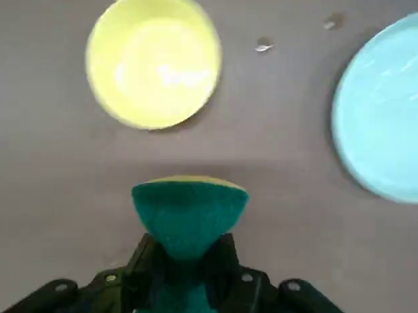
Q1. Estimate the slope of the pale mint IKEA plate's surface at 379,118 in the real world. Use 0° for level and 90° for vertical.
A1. 2°

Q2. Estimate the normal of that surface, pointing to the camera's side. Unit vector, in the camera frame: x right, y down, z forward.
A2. [-0.01, 0.09, -1.00]

